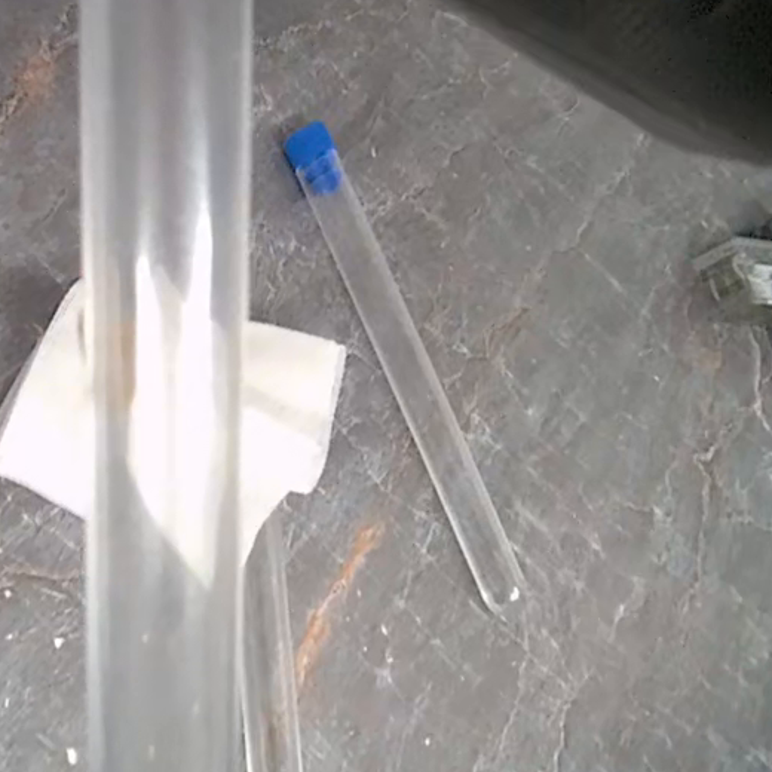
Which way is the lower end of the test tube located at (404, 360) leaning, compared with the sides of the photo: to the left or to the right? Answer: To the right.
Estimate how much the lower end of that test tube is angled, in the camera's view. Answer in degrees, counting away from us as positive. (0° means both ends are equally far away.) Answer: -6
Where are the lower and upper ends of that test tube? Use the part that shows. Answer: (511, 606) and (302, 127)
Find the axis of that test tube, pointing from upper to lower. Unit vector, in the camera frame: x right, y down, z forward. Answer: [0.41, 0.91, -0.09]
